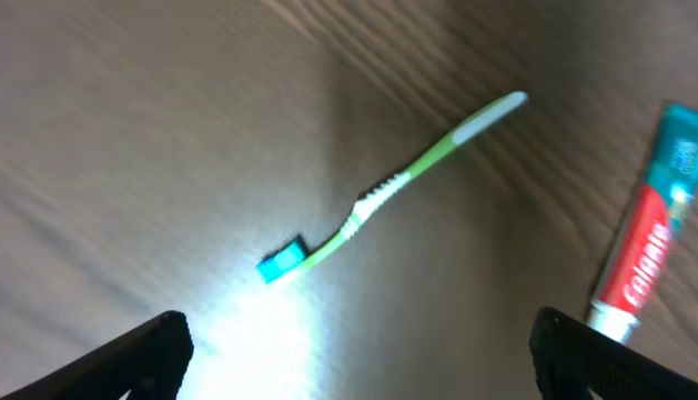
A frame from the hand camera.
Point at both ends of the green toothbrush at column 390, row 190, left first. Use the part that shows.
column 269, row 287 and column 520, row 86
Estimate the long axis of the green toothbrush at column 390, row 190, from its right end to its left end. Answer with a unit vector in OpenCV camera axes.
(-0.78, 0.62, 0.09)
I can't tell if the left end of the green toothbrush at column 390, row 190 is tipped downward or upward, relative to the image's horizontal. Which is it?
downward
